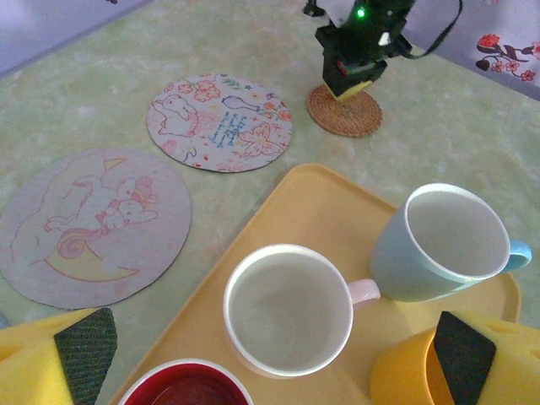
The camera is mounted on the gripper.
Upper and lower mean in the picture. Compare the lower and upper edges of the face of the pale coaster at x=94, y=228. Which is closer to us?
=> The lower edge
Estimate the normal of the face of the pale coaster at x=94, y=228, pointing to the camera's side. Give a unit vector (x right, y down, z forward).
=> x=0.13, y=-0.53, z=-0.84
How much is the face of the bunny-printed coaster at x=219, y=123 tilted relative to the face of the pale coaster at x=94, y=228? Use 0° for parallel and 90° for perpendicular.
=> 0°
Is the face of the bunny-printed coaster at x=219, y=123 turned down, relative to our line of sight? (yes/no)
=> No
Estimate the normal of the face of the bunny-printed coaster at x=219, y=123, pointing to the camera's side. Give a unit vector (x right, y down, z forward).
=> x=0.13, y=-0.53, z=-0.84
